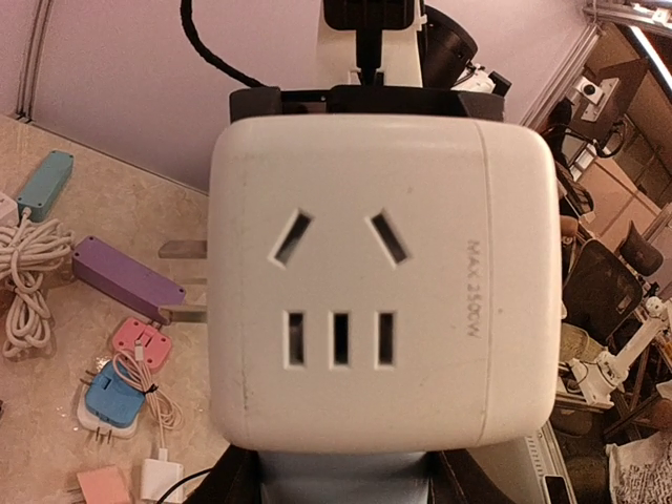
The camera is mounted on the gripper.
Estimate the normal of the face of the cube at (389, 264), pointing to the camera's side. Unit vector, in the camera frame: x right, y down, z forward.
(-0.01, -0.03, -1.00)

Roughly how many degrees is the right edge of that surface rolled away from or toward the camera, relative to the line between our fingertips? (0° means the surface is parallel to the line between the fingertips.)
0°.

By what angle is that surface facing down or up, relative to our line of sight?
0°.

